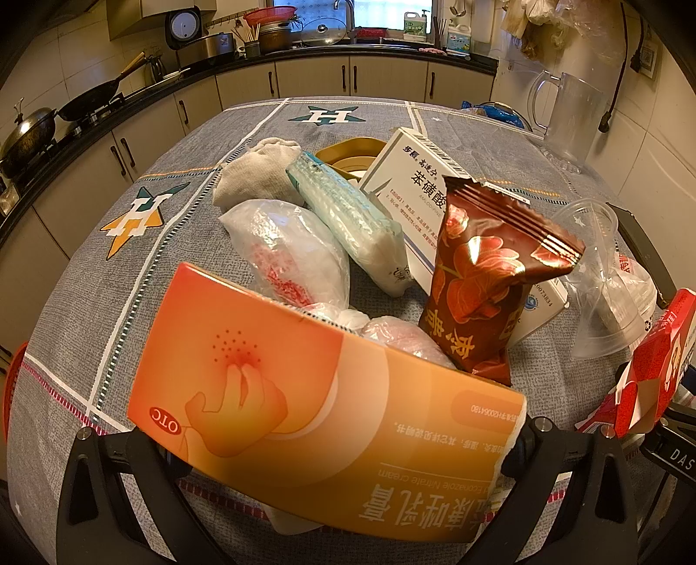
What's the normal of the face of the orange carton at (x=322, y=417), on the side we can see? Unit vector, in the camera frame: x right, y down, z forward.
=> (0.05, -0.35, -0.94)
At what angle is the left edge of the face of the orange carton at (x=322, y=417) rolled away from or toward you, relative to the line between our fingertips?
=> Toward me by 2 degrees.
